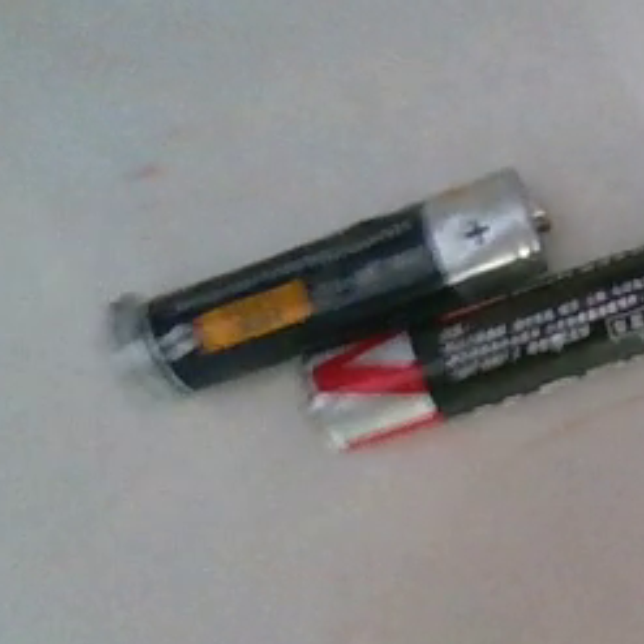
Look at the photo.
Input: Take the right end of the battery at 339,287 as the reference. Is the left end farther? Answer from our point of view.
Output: Yes
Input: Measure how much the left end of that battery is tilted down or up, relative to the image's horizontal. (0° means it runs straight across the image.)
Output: 20 degrees down
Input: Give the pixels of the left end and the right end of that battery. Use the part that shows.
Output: 120,368 and 545,213
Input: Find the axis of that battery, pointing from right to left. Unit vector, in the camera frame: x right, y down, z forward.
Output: (-0.90, 0.37, 0.22)
